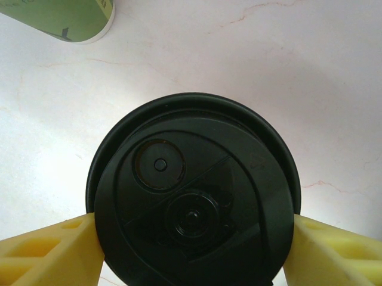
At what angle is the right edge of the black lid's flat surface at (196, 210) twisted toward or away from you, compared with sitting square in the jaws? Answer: 4° toward me
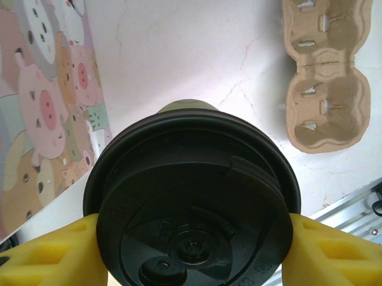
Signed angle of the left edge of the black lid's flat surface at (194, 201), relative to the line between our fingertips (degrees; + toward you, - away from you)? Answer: 1
